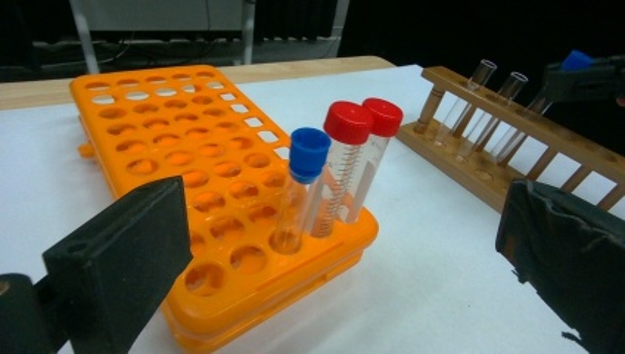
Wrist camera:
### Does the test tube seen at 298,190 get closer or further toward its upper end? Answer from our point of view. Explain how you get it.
Ends: upper 314,128; lower 282,253
Axis, lower to upper (right, down, forward): x=0.21, y=-0.71, z=-0.67
Result: closer

